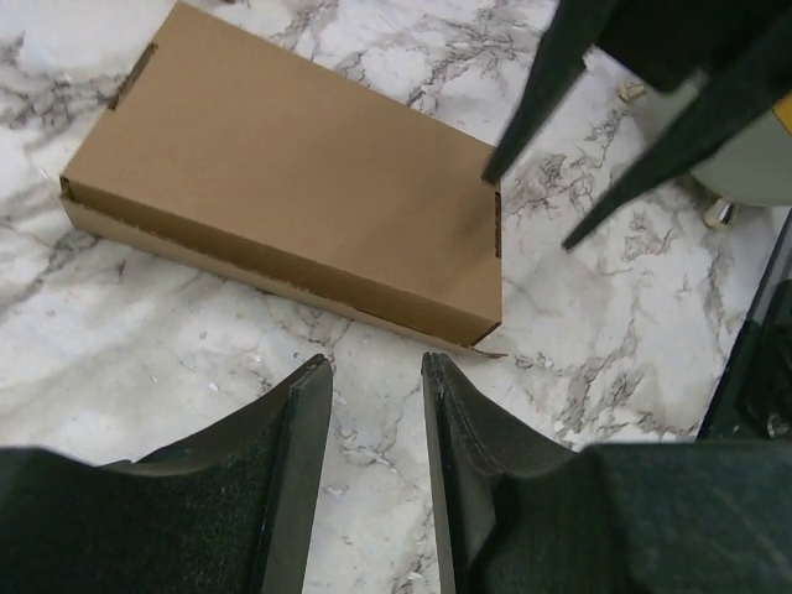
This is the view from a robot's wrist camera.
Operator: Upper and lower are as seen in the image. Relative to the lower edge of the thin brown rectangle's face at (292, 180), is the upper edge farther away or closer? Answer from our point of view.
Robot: farther away
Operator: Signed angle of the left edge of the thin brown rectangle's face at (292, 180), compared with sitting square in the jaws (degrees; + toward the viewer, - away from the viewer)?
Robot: 23
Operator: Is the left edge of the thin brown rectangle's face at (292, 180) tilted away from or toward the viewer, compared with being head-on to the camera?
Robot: toward
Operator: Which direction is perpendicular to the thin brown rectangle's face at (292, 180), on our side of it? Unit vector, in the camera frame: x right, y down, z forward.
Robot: x=0.39, y=-0.42, z=-0.81
